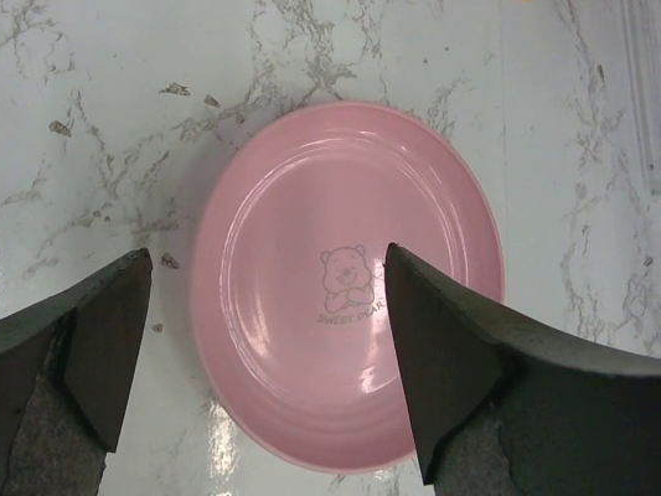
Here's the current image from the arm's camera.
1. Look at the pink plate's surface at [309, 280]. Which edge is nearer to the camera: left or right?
left
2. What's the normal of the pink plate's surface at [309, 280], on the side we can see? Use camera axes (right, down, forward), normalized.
[0.48, -0.01, -0.88]
